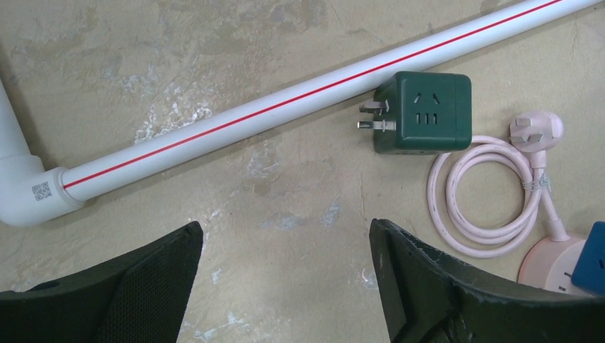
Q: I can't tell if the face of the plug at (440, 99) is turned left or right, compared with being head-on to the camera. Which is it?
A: Right
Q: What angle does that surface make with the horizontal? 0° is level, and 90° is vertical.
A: 0 degrees
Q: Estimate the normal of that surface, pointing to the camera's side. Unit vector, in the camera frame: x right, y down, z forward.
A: [0.09, -0.02, -1.00]
